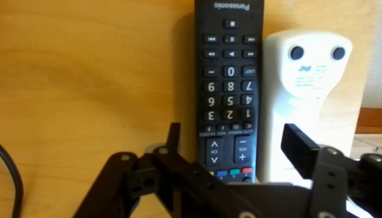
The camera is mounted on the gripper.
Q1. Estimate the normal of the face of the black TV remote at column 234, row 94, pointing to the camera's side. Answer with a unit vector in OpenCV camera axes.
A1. x=0.21, y=0.16, z=-0.97

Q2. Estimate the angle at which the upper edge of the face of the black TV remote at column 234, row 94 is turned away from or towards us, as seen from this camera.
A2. Towards us by 6°

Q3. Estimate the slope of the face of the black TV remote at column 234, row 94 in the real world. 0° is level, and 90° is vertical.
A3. 4°

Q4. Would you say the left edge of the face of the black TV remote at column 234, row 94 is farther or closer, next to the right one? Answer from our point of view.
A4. Closer

